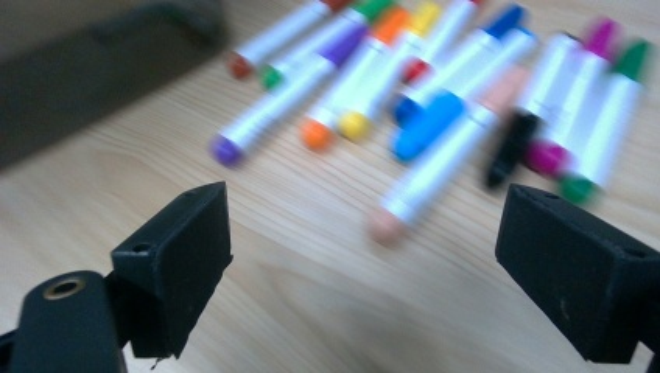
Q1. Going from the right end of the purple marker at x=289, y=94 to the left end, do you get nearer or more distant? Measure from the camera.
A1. Nearer

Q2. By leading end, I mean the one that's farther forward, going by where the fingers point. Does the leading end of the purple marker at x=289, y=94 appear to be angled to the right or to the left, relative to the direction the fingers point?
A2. Right

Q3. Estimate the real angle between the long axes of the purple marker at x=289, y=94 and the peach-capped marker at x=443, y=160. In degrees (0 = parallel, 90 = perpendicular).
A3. 4°

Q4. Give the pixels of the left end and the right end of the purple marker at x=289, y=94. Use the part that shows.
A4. x=215, y=157 and x=367, y=28

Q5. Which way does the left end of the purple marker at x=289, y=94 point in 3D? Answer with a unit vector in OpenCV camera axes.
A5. (-0.62, 0.68, -0.40)

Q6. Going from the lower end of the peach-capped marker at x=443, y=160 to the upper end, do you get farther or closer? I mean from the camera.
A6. Farther

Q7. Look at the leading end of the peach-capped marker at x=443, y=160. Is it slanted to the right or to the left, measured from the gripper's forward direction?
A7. Right

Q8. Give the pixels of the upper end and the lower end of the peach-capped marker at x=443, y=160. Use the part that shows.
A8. x=524, y=69 and x=373, y=238

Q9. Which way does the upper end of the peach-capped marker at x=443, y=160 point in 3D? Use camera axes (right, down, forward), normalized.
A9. (0.67, -0.64, 0.37)

